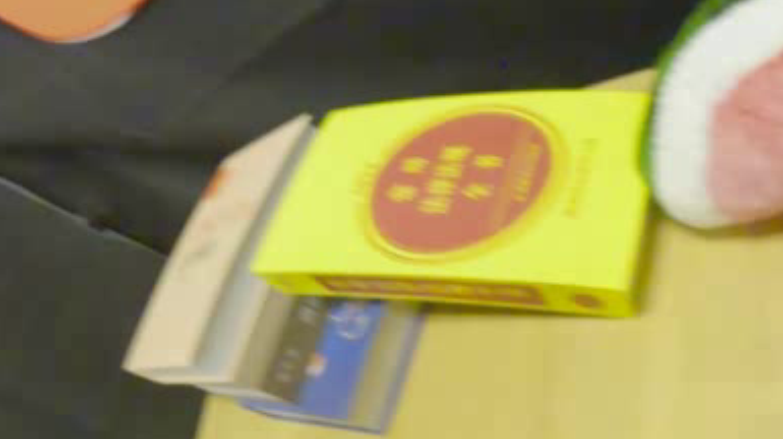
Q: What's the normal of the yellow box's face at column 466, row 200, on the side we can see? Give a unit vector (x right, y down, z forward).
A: x=-0.47, y=-0.56, z=-0.68
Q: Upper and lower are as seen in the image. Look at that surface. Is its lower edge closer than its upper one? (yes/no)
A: yes
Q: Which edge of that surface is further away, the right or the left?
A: the left edge
